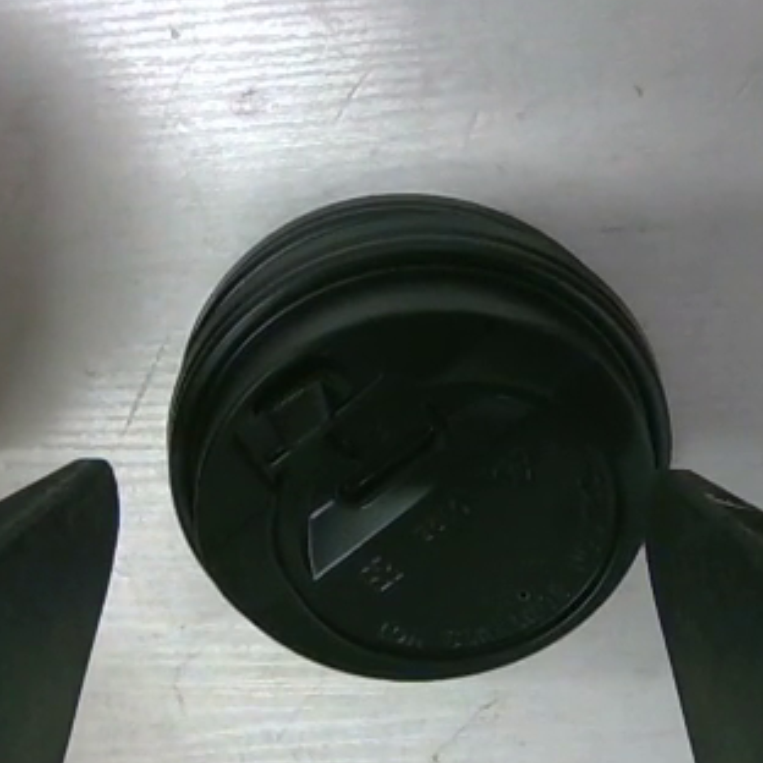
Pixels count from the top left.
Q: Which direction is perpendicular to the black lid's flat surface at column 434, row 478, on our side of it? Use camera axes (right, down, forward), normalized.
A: [0.08, 0.45, -0.89]
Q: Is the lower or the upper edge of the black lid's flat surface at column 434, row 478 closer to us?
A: the upper edge
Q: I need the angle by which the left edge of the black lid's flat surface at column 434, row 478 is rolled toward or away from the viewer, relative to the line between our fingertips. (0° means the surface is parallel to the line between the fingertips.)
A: 5 deg toward the viewer
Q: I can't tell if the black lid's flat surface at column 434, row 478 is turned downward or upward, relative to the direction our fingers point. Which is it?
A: upward
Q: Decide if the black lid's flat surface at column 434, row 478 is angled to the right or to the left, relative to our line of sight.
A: to the right
